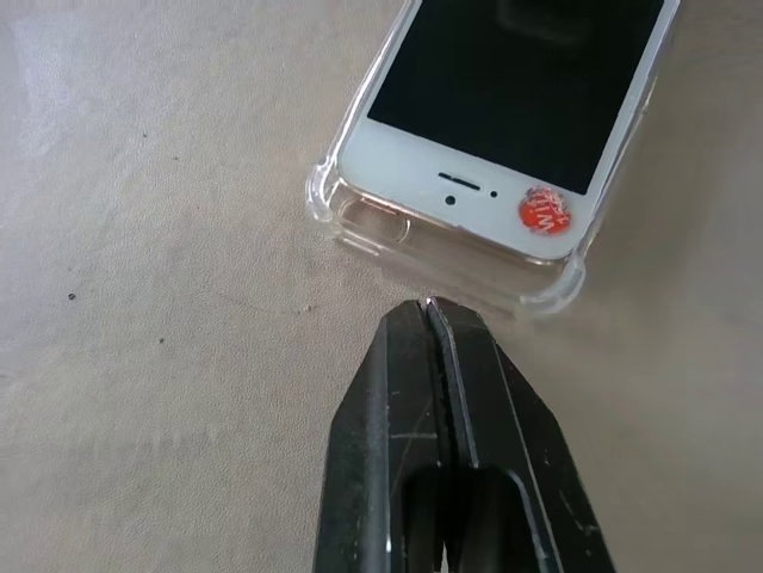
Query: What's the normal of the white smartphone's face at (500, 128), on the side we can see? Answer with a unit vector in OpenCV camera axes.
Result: [-0.15, -0.23, -0.96]
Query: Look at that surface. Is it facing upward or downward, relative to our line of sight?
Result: Up.
